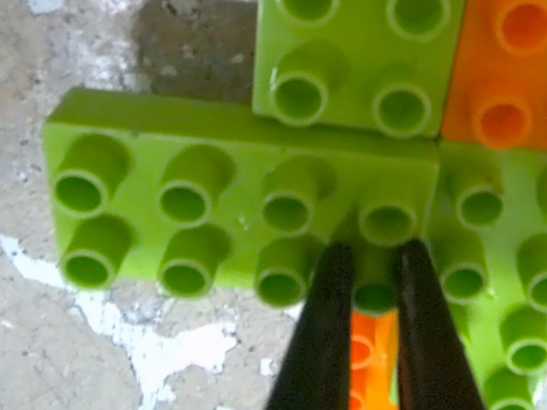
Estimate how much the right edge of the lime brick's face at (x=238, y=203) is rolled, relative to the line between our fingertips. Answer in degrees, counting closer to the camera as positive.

-1

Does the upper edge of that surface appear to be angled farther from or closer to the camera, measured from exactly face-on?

closer

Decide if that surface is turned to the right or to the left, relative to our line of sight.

left

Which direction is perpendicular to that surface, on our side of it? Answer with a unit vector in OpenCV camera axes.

[-0.14, 0.64, -0.76]

